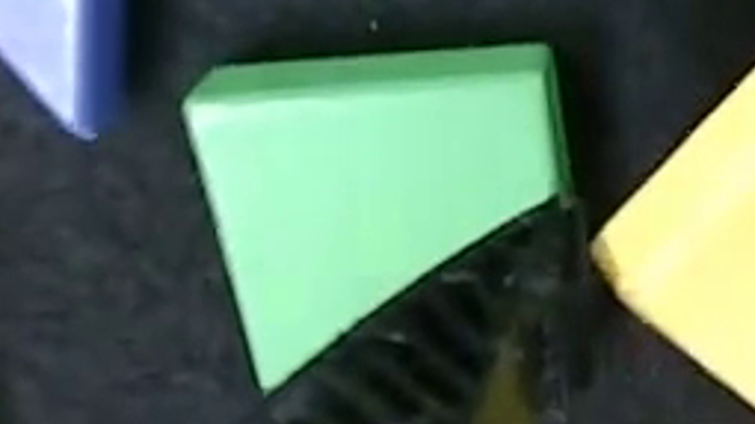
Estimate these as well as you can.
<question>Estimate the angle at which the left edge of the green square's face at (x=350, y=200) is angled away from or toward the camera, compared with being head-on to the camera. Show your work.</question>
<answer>Normal (right, down, forward): (-0.23, 0.52, -0.82)
Result: away from the camera by 16°</answer>
